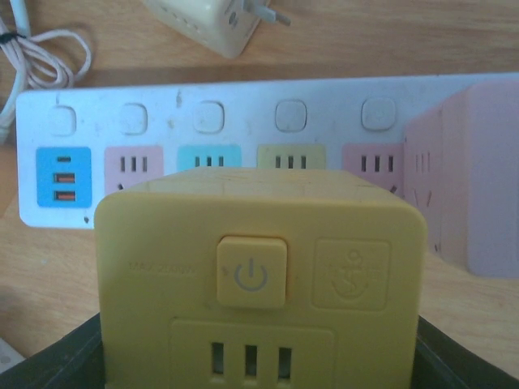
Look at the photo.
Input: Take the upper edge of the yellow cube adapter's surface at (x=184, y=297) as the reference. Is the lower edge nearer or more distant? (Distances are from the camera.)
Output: More distant.
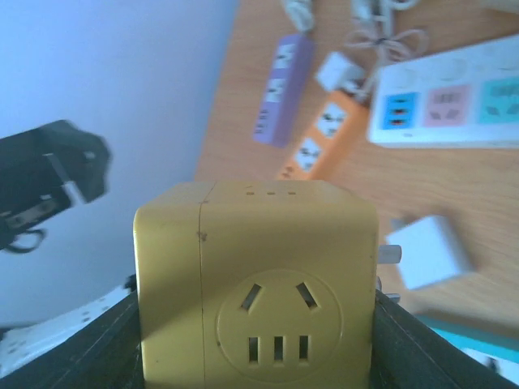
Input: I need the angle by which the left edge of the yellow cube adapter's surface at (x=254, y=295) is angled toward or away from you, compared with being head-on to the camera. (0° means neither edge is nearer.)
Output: Toward me by 2 degrees.
